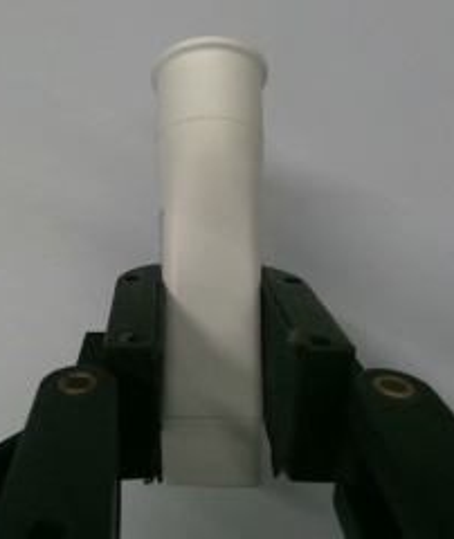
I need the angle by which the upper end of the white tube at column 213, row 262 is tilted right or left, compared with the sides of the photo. 3° right
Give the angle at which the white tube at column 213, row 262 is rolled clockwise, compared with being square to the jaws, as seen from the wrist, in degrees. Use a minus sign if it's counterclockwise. 4
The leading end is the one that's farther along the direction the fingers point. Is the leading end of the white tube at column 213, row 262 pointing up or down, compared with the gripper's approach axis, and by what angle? 63° up
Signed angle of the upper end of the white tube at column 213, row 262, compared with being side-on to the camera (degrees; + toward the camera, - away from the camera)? -12
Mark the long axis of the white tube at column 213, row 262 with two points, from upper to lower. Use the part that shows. column 223, row 36 and column 203, row 486
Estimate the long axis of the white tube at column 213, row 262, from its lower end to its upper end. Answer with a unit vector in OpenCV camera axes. x=0.04, y=-0.99, z=0.16
